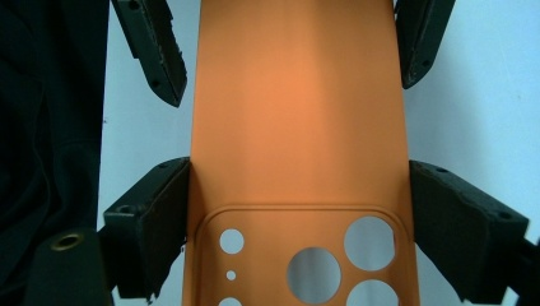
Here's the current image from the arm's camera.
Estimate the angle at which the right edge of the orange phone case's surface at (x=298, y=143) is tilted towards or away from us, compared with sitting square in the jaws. 1 deg towards
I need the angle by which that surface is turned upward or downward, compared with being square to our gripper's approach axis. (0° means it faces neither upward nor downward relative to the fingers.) 31 deg up
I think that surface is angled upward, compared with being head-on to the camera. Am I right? Yes
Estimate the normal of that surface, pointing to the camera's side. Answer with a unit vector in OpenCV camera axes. [-0.01, -0.22, -0.98]
